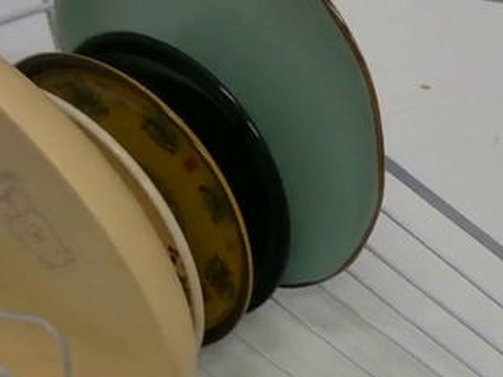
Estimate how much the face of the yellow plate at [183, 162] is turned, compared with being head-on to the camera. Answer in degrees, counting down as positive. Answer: 12
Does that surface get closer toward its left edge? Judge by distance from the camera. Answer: no
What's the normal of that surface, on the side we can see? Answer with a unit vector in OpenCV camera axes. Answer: (-0.44, 0.21, -0.87)
